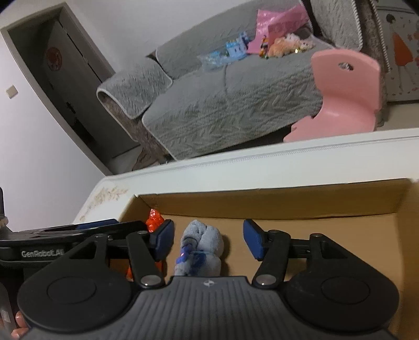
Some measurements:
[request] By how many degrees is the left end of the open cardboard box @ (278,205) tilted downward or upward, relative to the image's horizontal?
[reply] Down by 3 degrees.
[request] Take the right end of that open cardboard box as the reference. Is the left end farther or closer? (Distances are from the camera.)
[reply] Farther.
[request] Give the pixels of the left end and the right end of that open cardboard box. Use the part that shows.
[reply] (140,205) and (411,193)
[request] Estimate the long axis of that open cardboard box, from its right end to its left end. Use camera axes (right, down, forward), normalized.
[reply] (-0.82, 0.11, 0.56)
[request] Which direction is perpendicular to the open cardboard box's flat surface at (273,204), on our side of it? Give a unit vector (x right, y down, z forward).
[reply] (-0.35, 0.68, -0.64)
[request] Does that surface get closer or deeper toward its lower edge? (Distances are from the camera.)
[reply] Deeper.
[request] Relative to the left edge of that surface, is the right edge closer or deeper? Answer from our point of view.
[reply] Closer.
